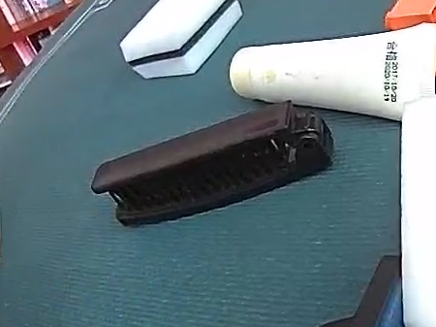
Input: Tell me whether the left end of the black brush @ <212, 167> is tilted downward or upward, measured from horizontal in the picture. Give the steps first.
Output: Ends: left <97, 206>; right <329, 129>
Result: Down.
